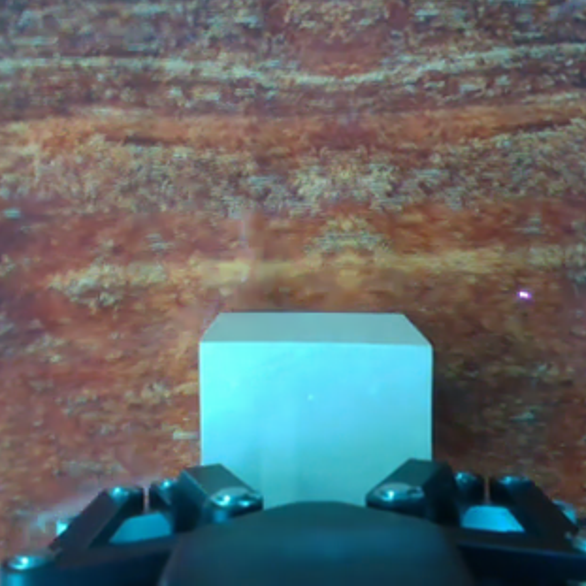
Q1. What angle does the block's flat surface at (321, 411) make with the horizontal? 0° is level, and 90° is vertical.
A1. 5°

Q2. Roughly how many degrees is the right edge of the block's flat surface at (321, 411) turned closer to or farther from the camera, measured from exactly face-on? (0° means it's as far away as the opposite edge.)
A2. 2° closer

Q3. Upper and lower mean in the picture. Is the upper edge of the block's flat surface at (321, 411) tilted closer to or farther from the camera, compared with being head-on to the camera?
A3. closer

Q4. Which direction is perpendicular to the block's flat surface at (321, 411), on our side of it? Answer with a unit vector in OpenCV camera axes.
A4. x=-0.06, y=0.08, z=-1.00

